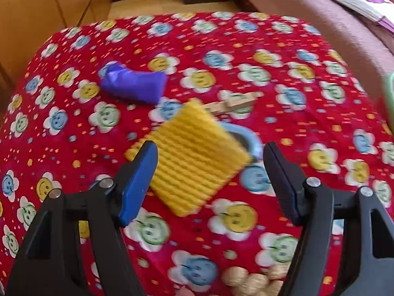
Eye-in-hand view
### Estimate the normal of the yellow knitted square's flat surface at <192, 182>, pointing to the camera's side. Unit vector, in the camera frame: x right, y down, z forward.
[-0.05, -0.30, -0.95]

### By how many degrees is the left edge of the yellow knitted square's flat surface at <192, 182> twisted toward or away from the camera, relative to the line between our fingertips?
0 degrees

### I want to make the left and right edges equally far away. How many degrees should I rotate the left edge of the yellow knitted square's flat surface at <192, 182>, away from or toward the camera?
turn it toward the camera by 4 degrees

